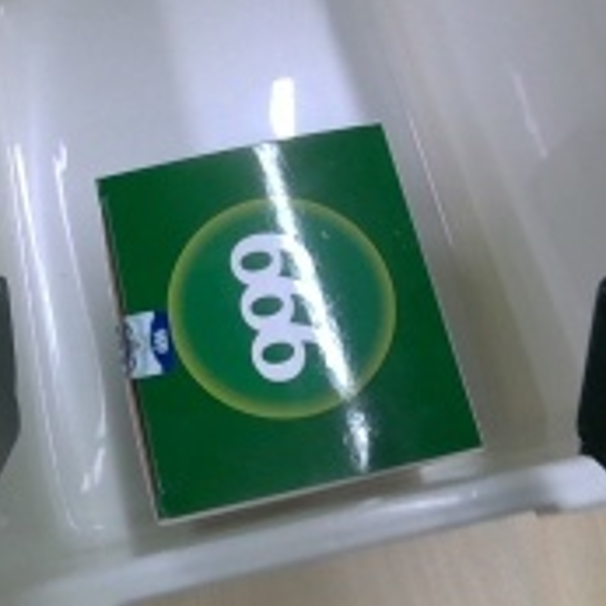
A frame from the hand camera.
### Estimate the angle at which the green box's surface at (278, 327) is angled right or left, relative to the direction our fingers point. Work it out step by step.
Normal (right, down, forward): [0.05, -0.27, -0.96]
Fingers: [-0.09, -0.35, 0.93]
Result: 3° left

